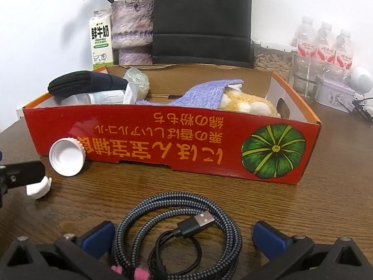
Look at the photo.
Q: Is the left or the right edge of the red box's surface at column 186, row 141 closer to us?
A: right
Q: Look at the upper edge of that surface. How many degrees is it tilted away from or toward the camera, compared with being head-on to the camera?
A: 33 degrees toward
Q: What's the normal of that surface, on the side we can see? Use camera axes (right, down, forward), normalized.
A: [-0.17, 0.53, -0.83]
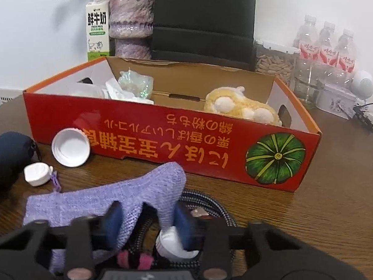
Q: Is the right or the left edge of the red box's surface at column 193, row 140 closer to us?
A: right
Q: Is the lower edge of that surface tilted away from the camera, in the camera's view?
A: yes
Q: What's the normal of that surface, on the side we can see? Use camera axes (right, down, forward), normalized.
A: [-0.17, 0.52, -0.84]
